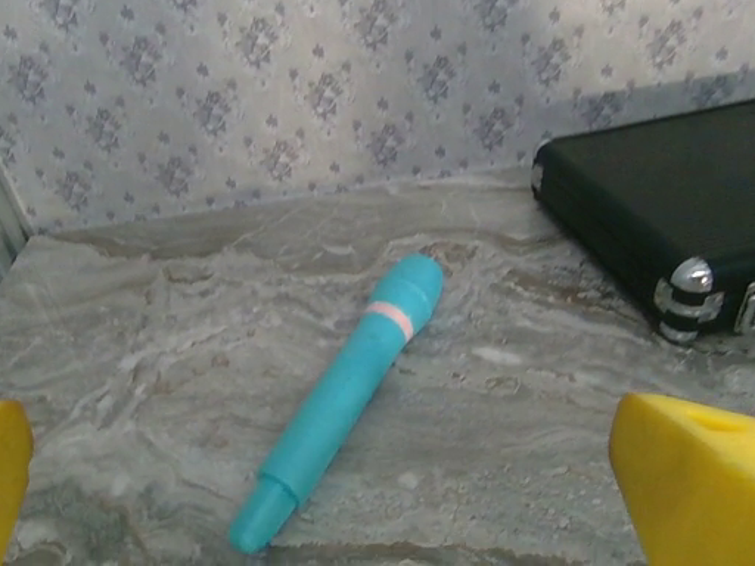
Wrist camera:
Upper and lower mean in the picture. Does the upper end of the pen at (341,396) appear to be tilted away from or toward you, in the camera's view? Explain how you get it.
Ends: upper (432,259); lower (240,549)
Axis, lower to upper (right, down, forward): x=0.47, y=-0.64, z=0.61
Result: away
